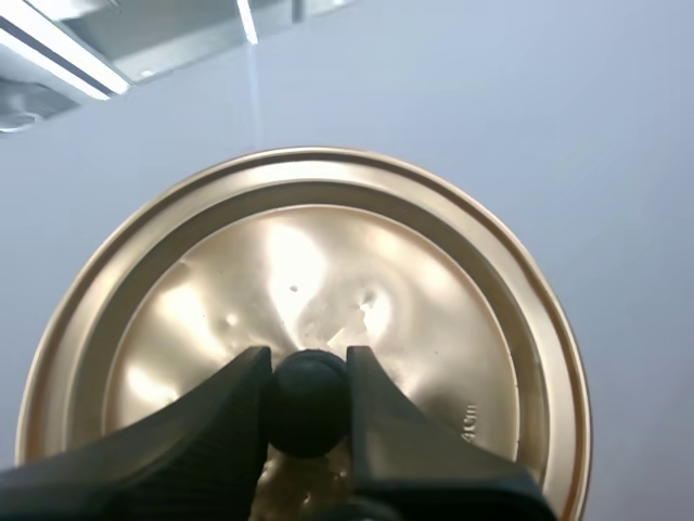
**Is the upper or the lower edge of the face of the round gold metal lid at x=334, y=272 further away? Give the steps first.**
Normal (right, down, forward): (-0.02, -0.17, -0.98)
Result: the upper edge

